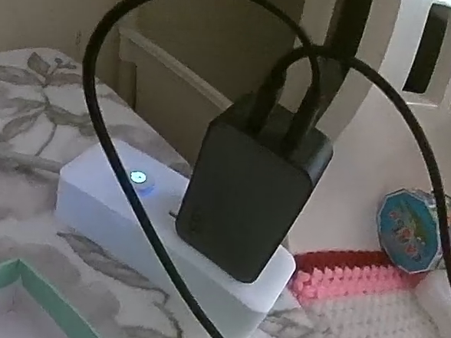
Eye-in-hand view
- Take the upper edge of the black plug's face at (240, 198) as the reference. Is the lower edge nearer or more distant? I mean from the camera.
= more distant
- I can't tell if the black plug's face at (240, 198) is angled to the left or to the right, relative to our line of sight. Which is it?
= left
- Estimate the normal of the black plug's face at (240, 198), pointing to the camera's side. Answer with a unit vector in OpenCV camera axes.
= x=-0.35, y=0.45, z=-0.82
